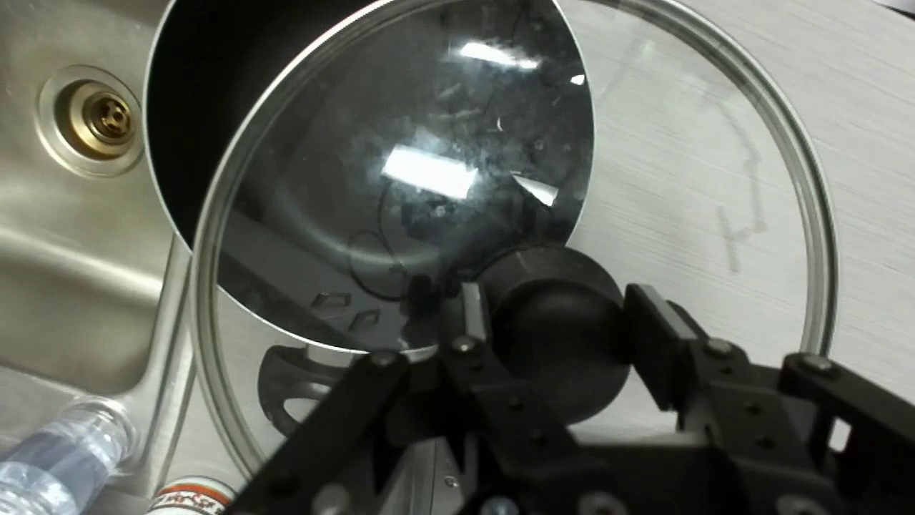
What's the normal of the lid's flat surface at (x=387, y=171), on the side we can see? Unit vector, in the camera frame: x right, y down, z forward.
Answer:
(0.05, 0.14, -0.99)
